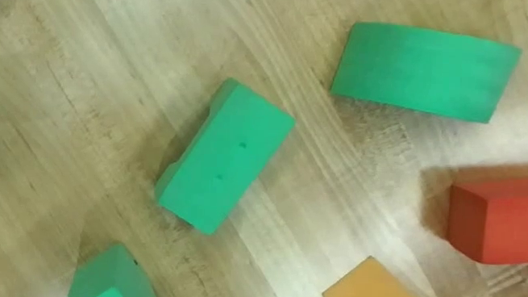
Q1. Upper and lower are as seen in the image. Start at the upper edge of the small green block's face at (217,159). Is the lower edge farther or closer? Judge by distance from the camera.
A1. Farther

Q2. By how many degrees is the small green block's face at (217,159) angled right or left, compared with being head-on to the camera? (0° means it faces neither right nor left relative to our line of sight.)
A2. 7 deg right

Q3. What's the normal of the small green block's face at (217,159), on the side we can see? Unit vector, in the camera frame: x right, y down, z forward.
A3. (0.18, 0.18, -0.97)

